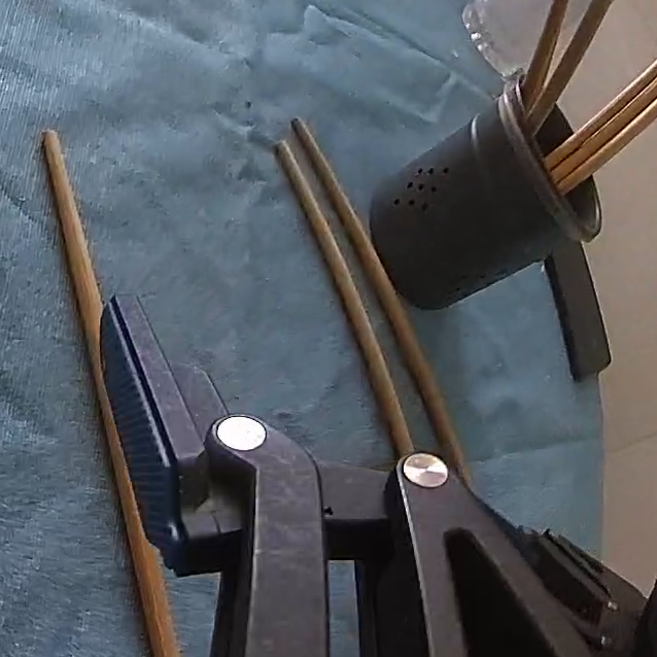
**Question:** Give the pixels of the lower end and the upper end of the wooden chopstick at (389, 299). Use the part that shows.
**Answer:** (464, 485) and (293, 119)

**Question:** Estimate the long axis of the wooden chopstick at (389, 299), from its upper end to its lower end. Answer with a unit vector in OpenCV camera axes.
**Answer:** x=0.45, y=0.89, z=0.11

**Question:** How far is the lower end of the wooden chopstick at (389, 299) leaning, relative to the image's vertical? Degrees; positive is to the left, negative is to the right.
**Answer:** -25

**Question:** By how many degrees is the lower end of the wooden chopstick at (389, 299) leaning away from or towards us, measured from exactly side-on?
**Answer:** away by 7°

